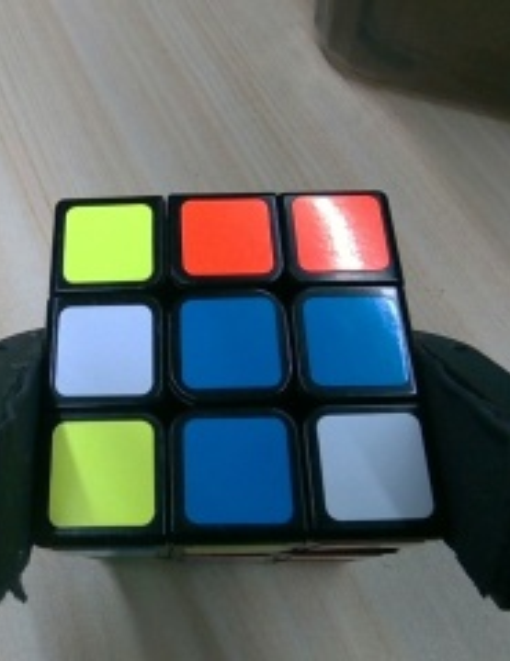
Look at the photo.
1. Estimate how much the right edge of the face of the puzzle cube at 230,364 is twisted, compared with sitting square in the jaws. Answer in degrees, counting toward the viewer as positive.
3
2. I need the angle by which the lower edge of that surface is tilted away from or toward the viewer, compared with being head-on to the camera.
19 degrees toward
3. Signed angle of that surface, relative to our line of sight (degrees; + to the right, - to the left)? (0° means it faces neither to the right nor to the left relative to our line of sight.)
3
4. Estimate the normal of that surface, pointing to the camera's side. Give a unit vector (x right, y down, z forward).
(0.09, -0.37, -0.92)
